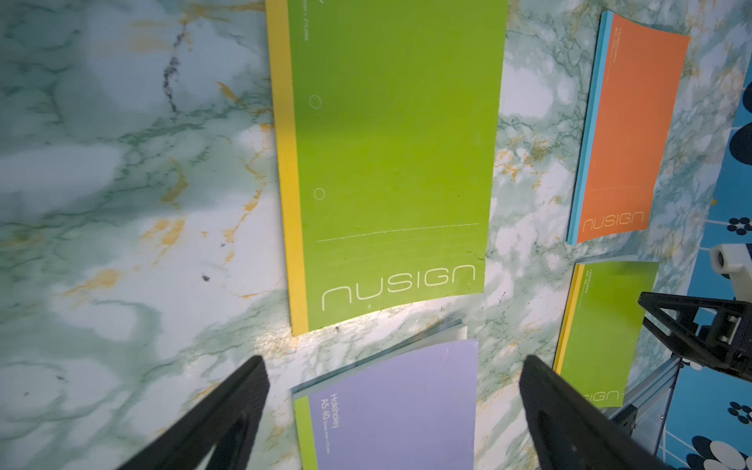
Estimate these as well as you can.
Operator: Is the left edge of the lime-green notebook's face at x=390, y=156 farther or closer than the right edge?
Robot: closer
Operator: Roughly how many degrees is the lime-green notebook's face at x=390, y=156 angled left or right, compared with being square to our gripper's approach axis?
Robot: 26 degrees right
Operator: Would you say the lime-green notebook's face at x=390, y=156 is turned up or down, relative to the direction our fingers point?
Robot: up
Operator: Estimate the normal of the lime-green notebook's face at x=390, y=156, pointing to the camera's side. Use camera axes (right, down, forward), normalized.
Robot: x=0.39, y=0.26, z=-0.89
